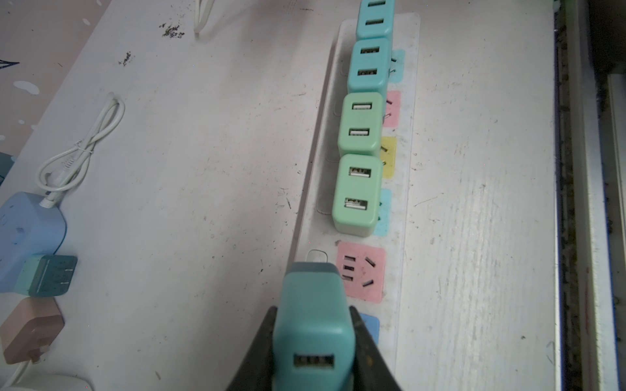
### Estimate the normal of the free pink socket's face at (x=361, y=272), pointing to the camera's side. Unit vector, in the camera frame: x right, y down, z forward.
x=-0.25, y=-0.29, z=-0.92

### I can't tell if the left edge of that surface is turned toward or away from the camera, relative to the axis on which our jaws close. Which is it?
Away.

